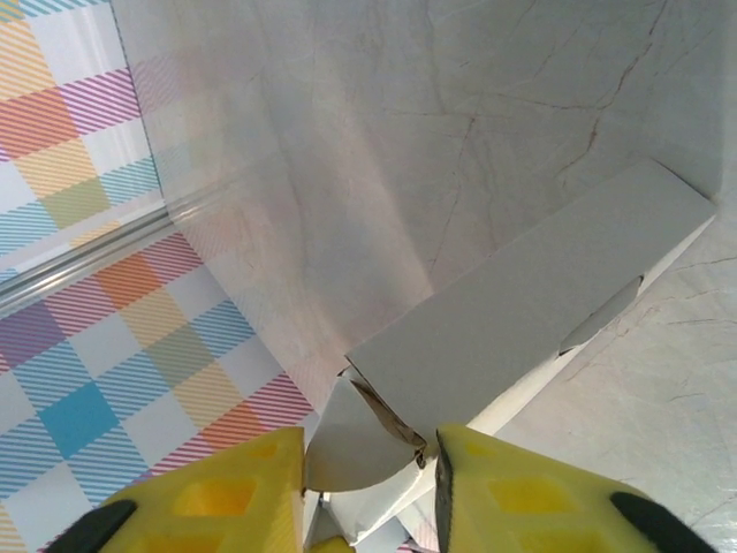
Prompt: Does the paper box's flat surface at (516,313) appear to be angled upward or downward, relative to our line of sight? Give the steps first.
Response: Normal (right, down, forward): [0.09, -0.55, -0.83]
Result: upward

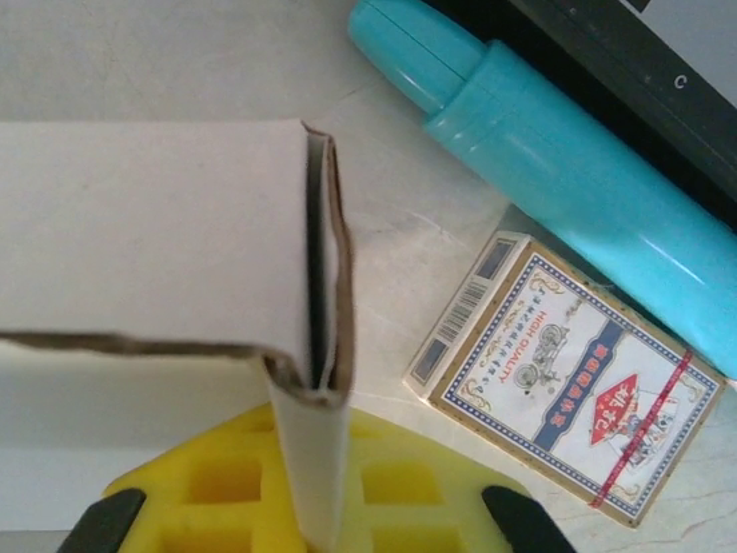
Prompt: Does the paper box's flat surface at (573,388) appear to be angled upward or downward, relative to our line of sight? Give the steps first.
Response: Normal (right, down, forward): [0.27, 0.15, -0.95]
Result: downward

